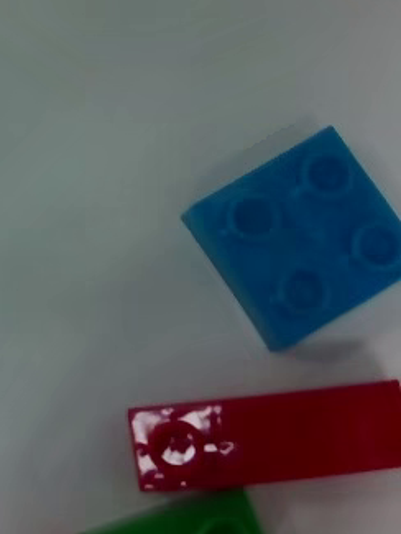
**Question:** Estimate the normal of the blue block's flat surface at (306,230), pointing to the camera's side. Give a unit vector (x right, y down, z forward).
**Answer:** [0.19, -0.14, -0.97]

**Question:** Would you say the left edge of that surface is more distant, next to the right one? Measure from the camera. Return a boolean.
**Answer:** false

